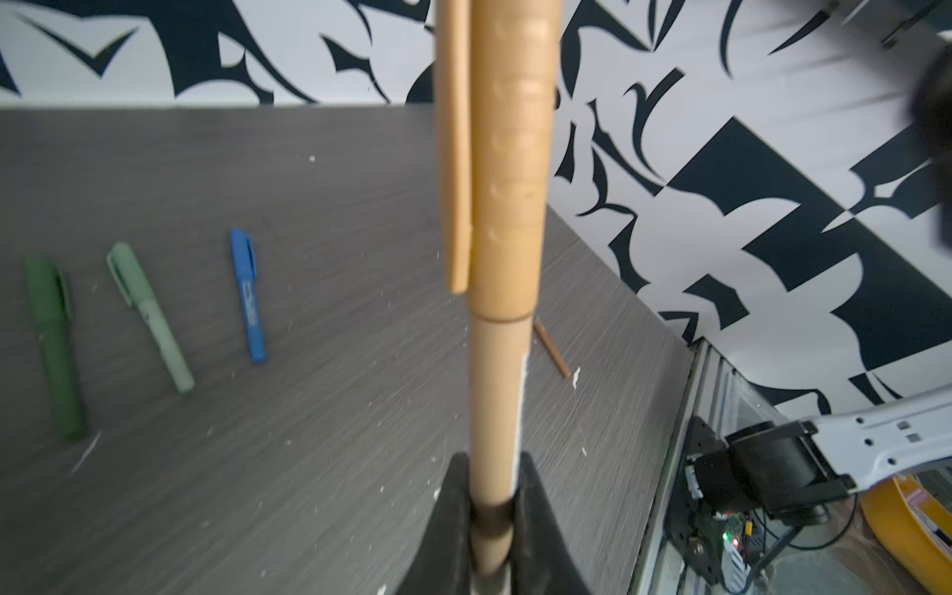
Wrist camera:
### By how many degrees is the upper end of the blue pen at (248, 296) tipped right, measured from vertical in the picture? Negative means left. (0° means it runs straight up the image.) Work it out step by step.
Ends: upper (239, 228); lower (257, 362)
Result: -8

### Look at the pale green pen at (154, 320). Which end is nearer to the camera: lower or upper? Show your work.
Ends: upper (112, 243); lower (191, 390)
Axis, lower to upper (right, down, forward): [-0.63, -0.75, 0.19]
Result: lower

